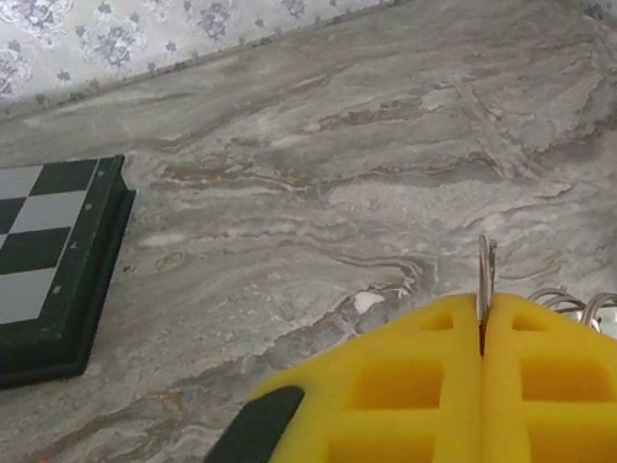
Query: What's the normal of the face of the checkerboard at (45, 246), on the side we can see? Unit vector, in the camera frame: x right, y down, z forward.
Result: x=-0.09, y=-0.70, z=-0.71
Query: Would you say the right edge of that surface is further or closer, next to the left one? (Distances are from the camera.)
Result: Closer.
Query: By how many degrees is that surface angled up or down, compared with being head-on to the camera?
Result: 48° up.
